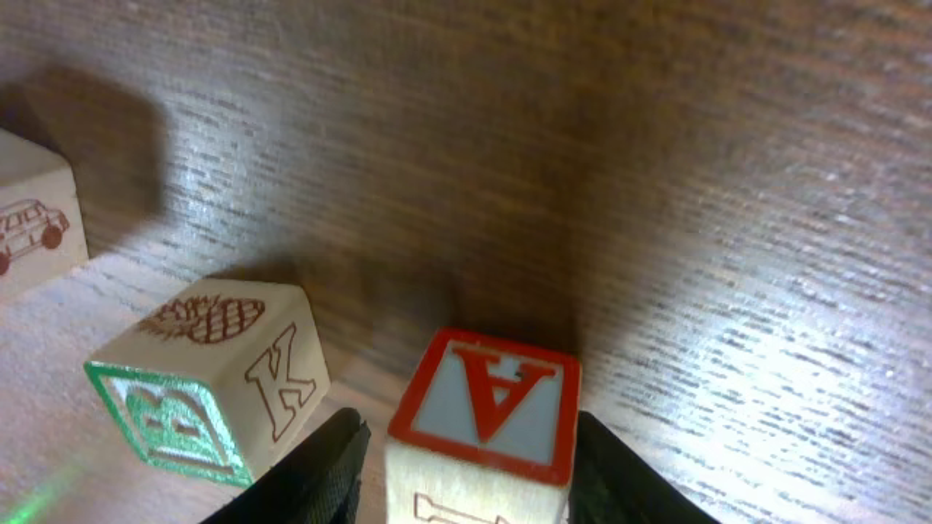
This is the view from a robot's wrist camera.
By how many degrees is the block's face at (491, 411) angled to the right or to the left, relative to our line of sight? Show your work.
Normal (right, down, forward): [0.03, -0.79, -0.61]
Result: Right by 5 degrees
